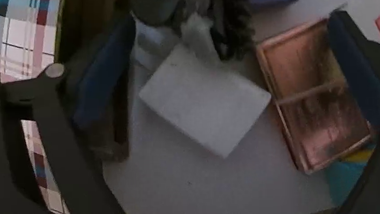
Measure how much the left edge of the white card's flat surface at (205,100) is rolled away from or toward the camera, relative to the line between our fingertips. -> 4° toward the camera.
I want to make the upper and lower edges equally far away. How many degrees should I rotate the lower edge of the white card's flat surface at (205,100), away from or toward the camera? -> Turn it 8° toward the camera.
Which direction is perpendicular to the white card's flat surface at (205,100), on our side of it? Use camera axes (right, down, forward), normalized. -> (-0.06, 0.17, -0.98)
